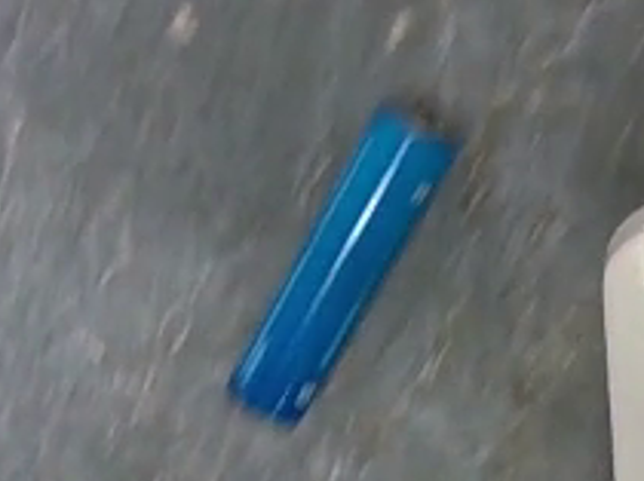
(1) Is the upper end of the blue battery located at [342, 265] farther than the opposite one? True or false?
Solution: False
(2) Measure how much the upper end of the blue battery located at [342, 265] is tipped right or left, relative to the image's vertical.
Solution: 29° right
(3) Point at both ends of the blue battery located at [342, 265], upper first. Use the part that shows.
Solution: [426, 118] and [260, 412]
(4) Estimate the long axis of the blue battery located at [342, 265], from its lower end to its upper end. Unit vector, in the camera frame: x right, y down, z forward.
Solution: (0.47, -0.83, -0.30)
